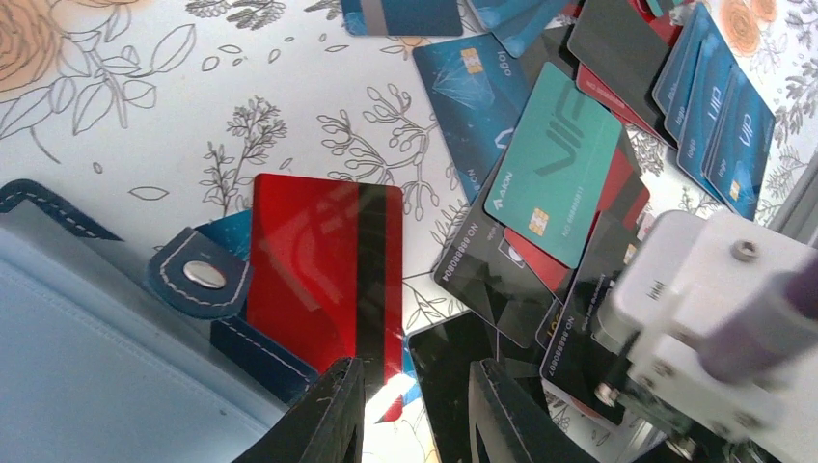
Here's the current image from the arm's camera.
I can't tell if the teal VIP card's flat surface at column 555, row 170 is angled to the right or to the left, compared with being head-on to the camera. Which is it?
Right.
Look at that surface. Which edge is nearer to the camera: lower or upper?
Lower.
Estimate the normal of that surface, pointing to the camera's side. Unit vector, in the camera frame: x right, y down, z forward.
(0.39, -0.12, -0.91)
